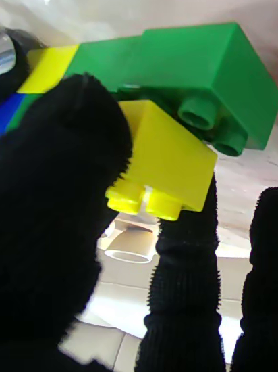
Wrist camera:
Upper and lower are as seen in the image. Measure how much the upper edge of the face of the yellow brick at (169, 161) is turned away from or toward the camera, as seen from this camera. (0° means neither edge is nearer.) 2° toward.
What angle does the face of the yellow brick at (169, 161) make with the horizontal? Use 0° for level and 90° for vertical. 88°.
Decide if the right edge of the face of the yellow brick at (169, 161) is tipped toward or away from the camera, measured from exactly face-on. Away.
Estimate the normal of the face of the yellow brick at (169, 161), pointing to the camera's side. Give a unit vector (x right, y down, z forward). x=0.61, y=0.06, z=-0.79
